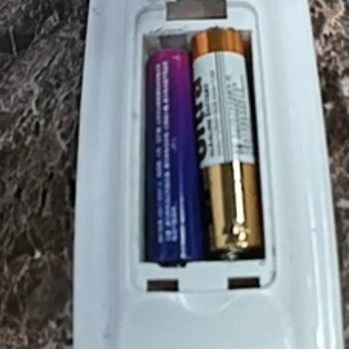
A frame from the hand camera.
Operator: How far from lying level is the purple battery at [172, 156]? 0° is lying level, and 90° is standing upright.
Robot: 1°.
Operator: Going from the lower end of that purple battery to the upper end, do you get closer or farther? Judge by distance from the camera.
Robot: Farther.
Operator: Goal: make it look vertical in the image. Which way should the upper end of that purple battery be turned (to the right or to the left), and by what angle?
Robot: Turn it to the right by 2°.
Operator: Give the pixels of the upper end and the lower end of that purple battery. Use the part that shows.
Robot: [169, 49] and [176, 263]
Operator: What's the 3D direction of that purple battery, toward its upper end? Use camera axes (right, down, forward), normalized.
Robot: [-0.03, -0.95, 0.30]
